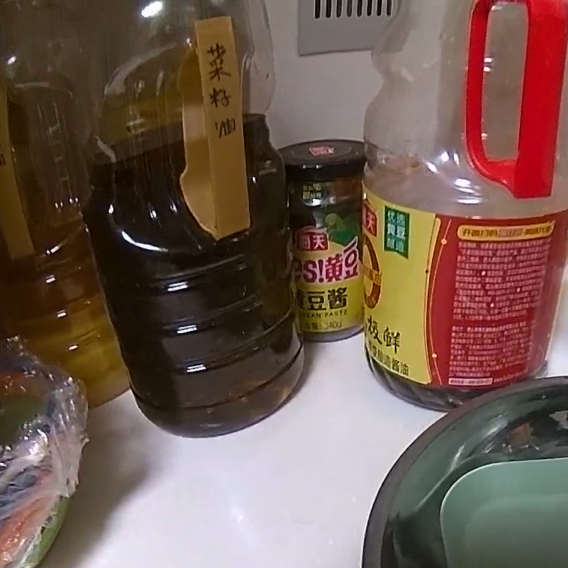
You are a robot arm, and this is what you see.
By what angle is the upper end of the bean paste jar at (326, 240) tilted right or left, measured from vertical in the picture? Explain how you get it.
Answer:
Ends: upper (322, 139); lower (334, 341)
Result: 3 deg left
